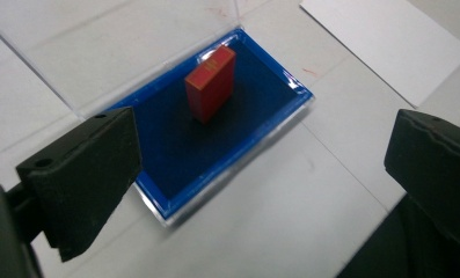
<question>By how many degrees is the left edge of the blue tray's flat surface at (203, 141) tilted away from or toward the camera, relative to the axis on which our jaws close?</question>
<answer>Toward by 5°</answer>
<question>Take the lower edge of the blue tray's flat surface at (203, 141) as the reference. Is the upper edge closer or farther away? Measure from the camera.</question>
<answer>Farther away</answer>
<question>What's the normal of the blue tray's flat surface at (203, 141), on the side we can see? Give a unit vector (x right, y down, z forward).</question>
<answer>(0.04, -0.38, -0.92)</answer>
